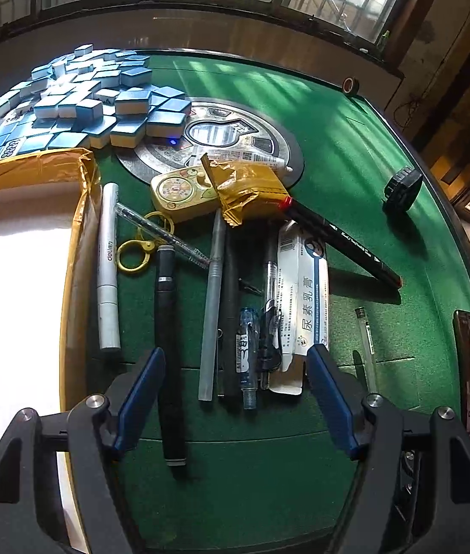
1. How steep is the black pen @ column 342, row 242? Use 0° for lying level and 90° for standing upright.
10 degrees
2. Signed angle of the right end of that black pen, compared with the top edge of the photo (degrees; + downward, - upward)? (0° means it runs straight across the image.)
36
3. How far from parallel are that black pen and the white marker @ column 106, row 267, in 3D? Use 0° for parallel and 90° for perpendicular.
57 degrees
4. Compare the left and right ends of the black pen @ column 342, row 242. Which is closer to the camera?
Left
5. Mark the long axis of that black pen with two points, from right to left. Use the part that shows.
column 400, row 287 and column 280, row 201
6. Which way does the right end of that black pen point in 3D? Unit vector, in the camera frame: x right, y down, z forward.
x=0.87, y=0.47, z=0.17
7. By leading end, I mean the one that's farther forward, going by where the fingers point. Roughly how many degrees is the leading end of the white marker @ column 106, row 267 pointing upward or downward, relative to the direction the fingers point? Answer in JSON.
{"direction": "up", "degrees": 50}
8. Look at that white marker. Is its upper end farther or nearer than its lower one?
Farther
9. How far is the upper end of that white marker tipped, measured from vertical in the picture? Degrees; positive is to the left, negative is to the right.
0
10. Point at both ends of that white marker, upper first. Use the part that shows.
column 111, row 182 and column 111, row 352
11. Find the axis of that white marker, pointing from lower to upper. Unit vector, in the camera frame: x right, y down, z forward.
x=-0.23, y=-0.88, z=0.41
